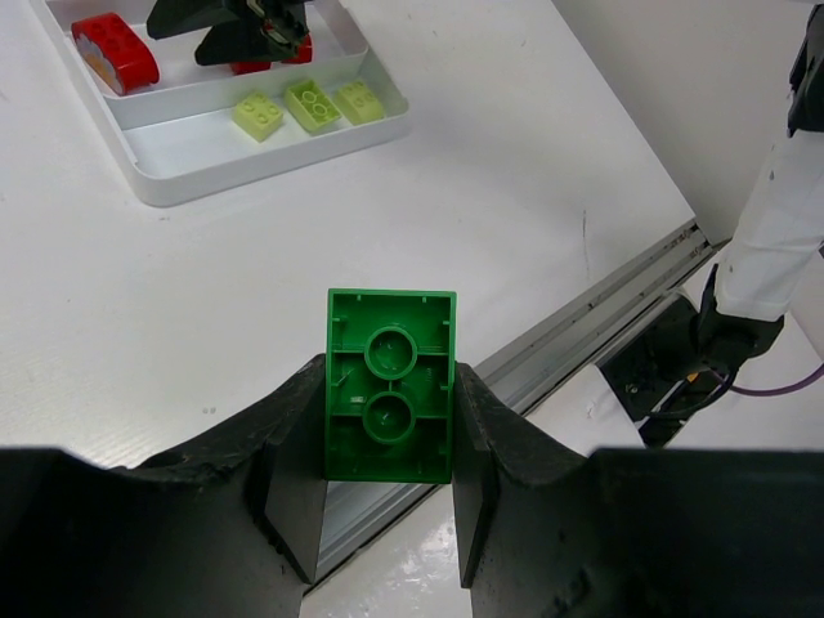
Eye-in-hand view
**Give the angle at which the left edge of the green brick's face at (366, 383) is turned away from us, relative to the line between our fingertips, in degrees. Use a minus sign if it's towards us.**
-1

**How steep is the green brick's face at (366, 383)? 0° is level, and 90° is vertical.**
31°

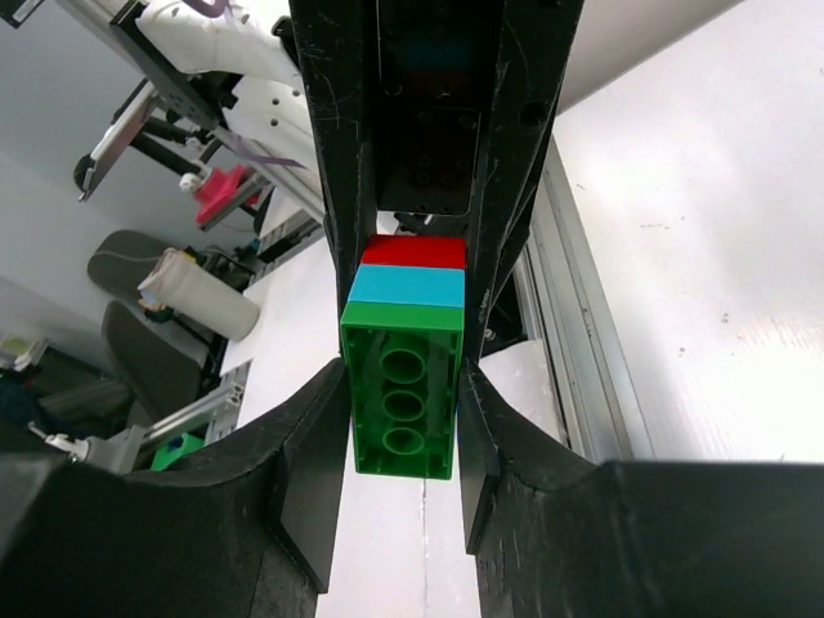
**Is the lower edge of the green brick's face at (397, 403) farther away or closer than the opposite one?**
Farther away

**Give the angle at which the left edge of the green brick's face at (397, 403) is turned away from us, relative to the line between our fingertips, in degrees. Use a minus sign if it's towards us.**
4

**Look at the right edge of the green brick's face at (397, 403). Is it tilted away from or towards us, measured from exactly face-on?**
Towards

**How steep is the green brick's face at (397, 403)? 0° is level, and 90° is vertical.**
76°

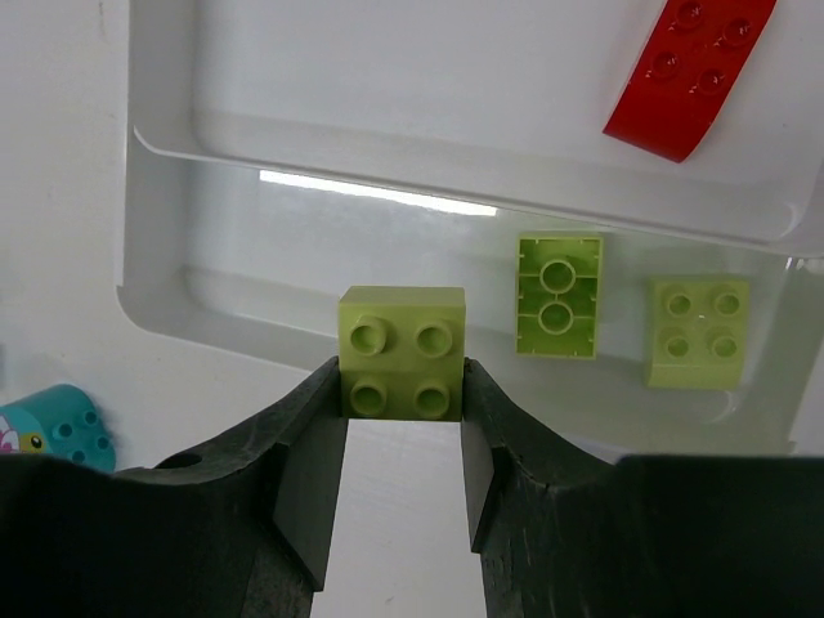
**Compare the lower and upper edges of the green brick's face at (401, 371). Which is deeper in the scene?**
Lower

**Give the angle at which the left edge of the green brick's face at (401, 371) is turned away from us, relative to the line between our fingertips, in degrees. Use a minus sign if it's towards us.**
1

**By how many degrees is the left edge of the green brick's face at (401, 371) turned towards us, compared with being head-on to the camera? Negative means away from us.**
-4

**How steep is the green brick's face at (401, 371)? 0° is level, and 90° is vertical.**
12°

